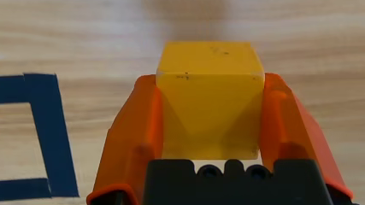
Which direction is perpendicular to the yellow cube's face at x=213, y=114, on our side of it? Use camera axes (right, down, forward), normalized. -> [-0.06, 0.52, -0.85]
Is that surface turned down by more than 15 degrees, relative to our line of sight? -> Yes
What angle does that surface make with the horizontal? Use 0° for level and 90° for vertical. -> 6 degrees
